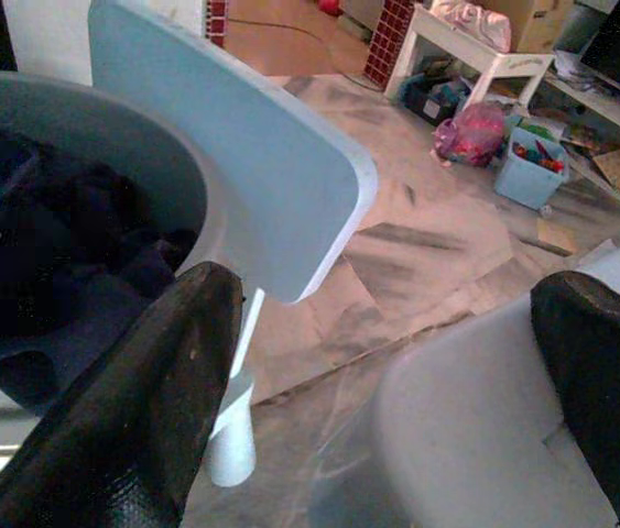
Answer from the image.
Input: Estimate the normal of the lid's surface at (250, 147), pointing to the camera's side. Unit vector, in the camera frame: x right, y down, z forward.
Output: x=-0.60, y=0.32, z=-0.74
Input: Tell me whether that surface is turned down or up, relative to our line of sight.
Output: down
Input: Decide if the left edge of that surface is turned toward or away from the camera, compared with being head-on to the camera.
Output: away
